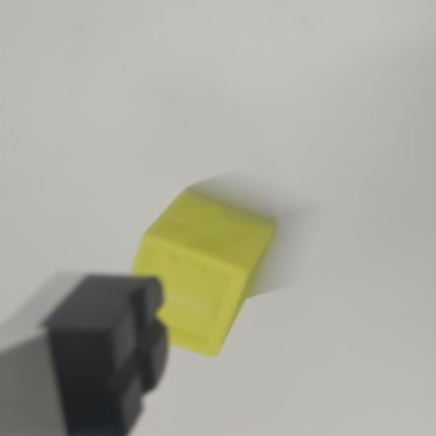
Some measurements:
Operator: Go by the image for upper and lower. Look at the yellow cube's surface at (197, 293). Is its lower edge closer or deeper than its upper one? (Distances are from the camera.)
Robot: deeper
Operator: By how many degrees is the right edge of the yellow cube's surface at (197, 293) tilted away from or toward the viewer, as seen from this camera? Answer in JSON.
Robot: {"direction": "toward", "degrees": 22}
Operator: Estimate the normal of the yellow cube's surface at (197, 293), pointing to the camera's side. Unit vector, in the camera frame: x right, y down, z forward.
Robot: [-0.32, 0.40, -0.86]
